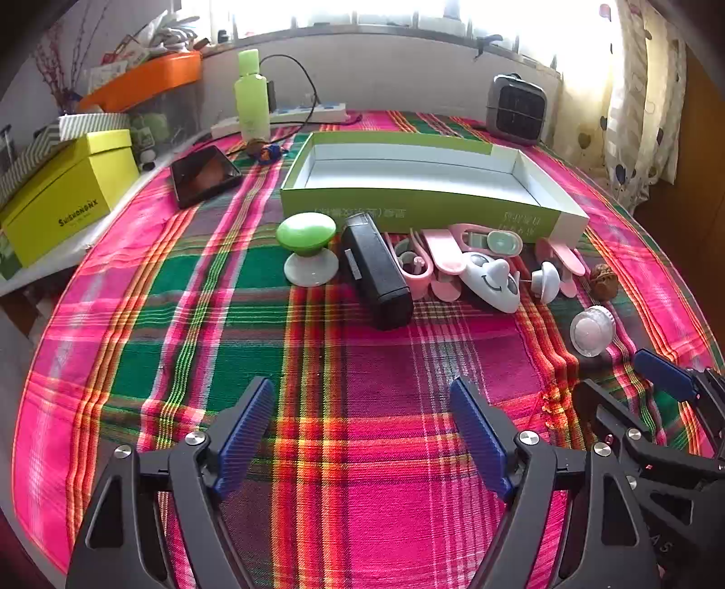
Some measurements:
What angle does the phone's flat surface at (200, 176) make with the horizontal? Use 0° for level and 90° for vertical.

3 degrees.

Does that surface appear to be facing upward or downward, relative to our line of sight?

Up.

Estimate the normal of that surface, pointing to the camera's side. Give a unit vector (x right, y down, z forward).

(0.03, -0.62, -0.78)

